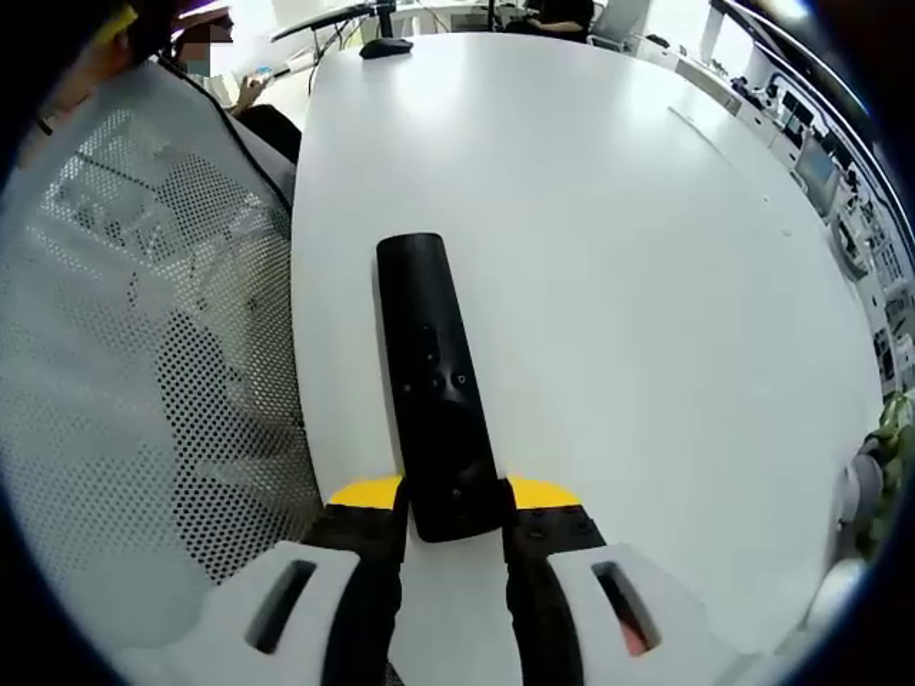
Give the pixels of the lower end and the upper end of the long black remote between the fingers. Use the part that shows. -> (457, 539) and (413, 233)
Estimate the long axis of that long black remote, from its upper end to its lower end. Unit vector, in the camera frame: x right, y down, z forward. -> [0.16, 0.92, -0.35]
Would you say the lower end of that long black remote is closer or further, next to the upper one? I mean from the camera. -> Closer
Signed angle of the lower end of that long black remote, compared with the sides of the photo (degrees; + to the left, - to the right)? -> -8
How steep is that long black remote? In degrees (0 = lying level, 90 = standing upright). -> 0 deg
